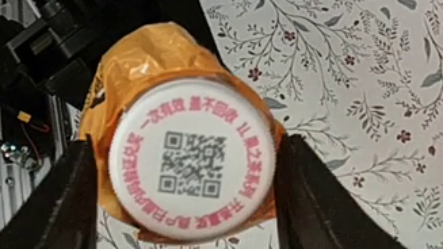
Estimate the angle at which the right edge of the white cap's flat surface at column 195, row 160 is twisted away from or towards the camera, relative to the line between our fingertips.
2° towards
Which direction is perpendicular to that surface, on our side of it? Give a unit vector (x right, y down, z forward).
x=0.03, y=-0.06, z=-1.00
